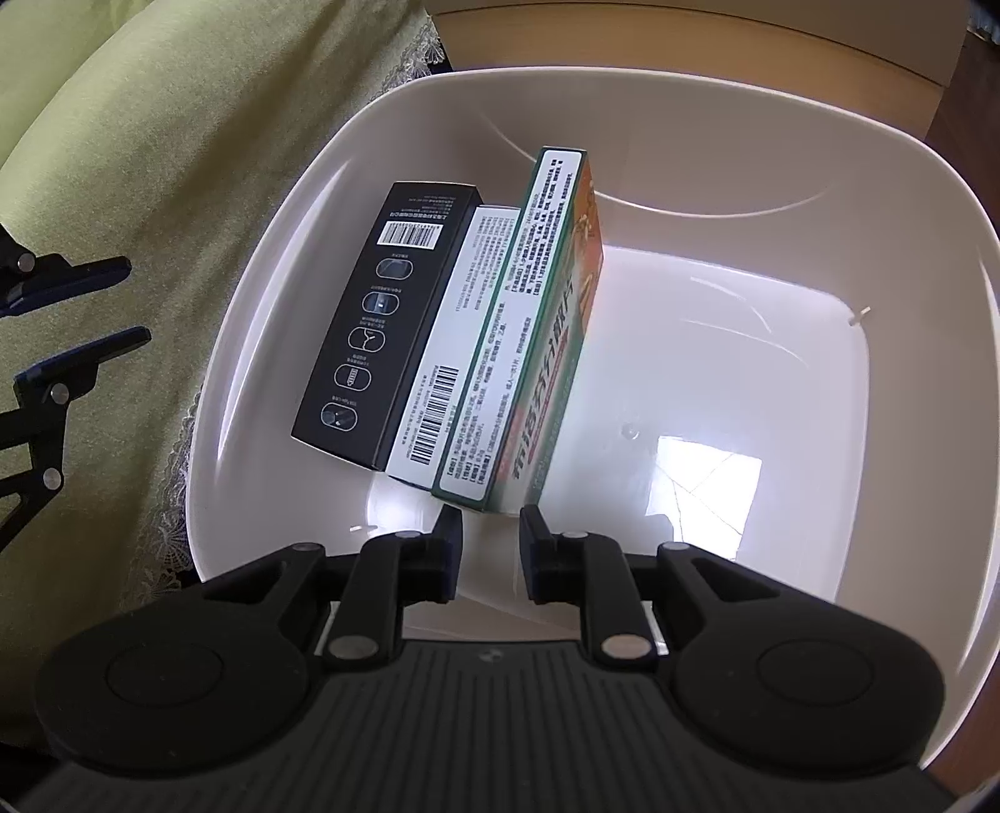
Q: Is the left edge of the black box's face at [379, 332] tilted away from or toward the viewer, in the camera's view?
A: away from the viewer
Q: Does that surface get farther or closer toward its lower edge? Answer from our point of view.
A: closer
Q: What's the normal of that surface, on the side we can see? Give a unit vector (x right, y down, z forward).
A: (-0.18, -0.24, -0.95)
